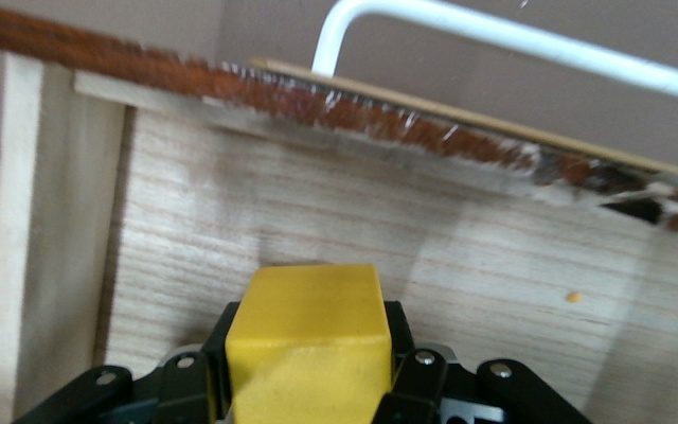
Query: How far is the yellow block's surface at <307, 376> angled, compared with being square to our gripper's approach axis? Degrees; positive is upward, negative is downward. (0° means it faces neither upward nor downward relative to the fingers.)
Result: -5
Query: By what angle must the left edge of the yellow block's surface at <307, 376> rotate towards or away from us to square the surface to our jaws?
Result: turn it 1° towards us
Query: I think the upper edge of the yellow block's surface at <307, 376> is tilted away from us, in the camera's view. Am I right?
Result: no
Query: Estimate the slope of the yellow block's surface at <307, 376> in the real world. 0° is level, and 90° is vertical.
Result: 3°
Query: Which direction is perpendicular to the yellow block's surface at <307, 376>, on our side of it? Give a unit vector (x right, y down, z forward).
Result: x=-0.01, y=0.29, z=-0.96
